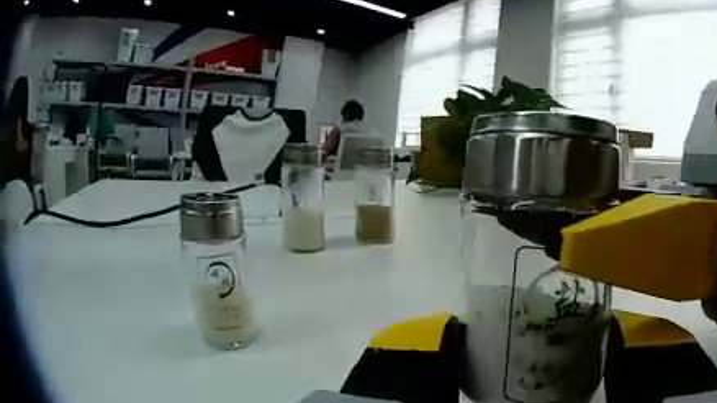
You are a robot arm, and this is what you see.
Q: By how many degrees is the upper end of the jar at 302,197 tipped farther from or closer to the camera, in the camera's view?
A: 8 degrees closer.
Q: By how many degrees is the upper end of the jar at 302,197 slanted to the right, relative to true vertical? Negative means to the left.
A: -1
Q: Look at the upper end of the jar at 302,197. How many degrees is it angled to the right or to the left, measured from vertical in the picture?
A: 1 degree left.
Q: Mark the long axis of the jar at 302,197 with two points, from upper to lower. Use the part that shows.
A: 302,143 and 305,251
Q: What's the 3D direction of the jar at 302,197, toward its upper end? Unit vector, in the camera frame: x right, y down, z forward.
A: x=0.00, y=-0.99, z=-0.14
